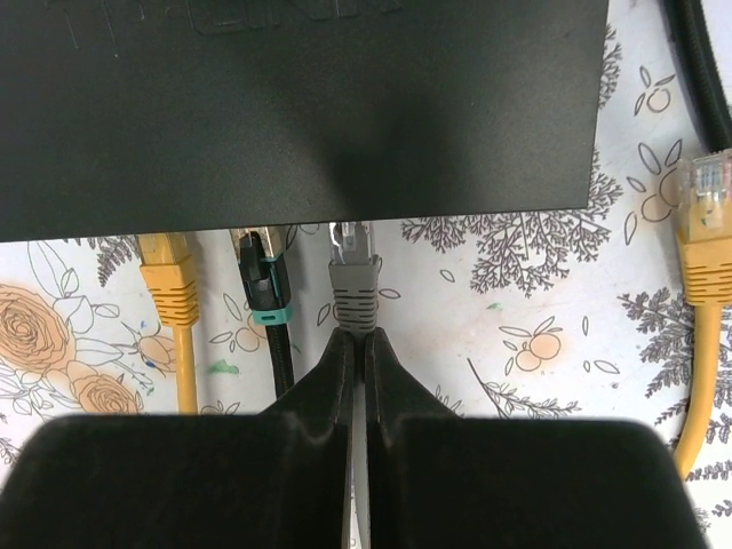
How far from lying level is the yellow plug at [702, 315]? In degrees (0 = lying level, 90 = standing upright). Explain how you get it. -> Ends: lower [702, 483]; upper [702, 153]
Axis, upper to lower (right, down, forward): (0.33, 0.84, 0.43)
Up: (-0.12, 0.41, -0.90)
Result: 5 degrees
